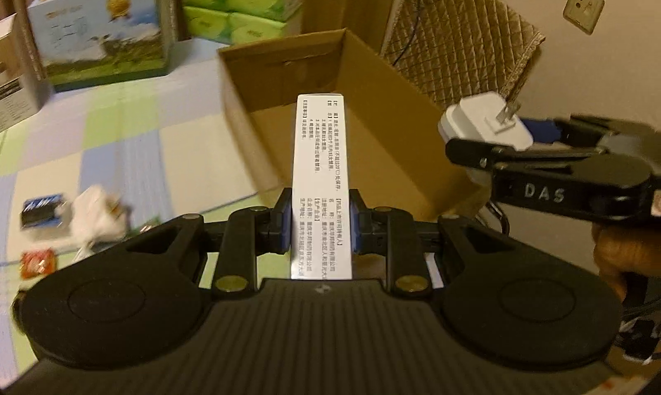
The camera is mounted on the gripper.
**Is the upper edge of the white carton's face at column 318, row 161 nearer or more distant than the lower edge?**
more distant

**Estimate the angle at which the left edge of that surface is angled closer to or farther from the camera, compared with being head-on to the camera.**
0°

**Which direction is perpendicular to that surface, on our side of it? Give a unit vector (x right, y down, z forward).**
x=0.03, y=-0.41, z=-0.91

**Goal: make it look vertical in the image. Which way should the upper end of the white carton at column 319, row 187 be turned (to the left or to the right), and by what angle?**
0°

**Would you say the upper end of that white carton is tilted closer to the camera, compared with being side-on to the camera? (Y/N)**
N

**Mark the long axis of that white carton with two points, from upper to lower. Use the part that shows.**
column 319, row 93 and column 319, row 279

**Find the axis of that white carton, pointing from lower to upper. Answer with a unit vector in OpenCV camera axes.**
x=-0.02, y=-0.92, z=0.39

